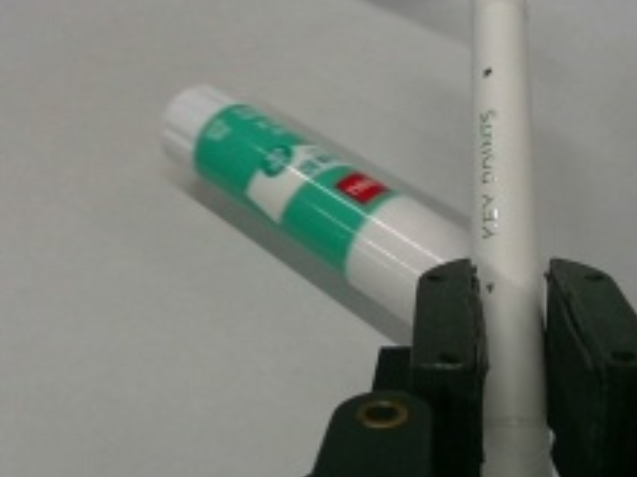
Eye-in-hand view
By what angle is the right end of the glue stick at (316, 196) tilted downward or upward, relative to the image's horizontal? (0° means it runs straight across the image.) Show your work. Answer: Ends: right (447, 277); left (169, 105)
Result: 32° down
